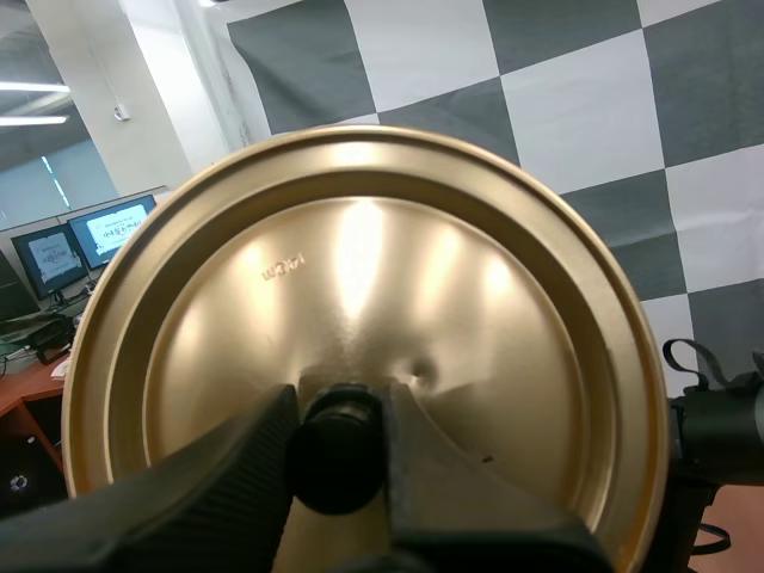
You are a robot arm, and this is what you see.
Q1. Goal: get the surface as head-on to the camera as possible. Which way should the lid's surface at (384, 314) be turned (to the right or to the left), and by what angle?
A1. turn it 2° right

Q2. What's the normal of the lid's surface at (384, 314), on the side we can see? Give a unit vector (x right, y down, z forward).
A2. [-0.04, -0.05, -1.00]

